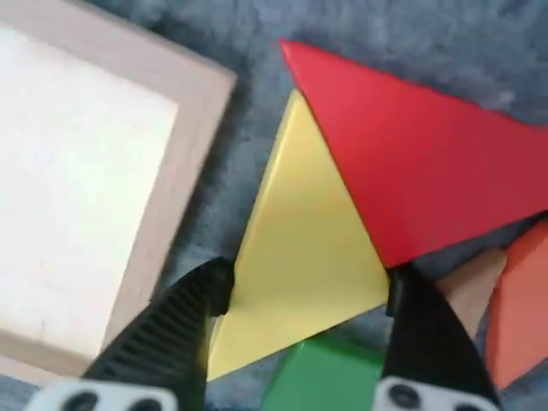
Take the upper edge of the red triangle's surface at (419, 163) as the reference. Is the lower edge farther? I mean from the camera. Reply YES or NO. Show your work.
Normal (right, down, forward): [-0.04, 0.42, -0.91]
Result: YES
